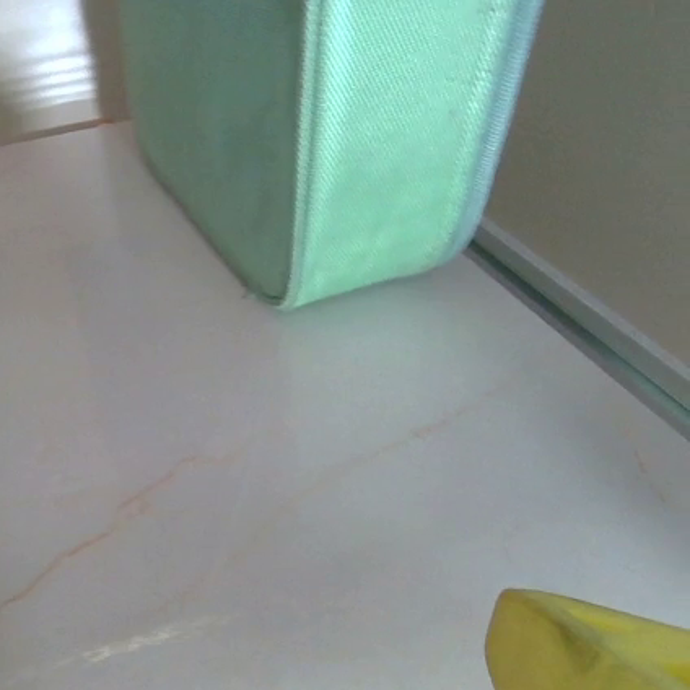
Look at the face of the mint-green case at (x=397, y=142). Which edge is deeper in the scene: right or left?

The right edge

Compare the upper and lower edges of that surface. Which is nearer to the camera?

The upper edge

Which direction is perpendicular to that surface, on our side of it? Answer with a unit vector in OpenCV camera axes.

[0.52, 0.59, -0.62]

